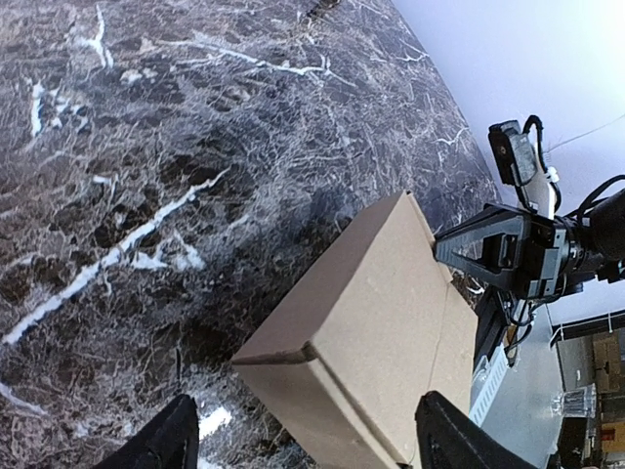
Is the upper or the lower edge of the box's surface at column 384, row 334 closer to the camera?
lower
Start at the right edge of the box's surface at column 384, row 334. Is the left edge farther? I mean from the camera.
no
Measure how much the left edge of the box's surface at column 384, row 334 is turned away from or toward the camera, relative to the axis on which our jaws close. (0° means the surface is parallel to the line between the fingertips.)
toward by 47 degrees
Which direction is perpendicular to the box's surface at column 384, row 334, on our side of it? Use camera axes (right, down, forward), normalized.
x=0.72, y=-0.39, z=-0.57
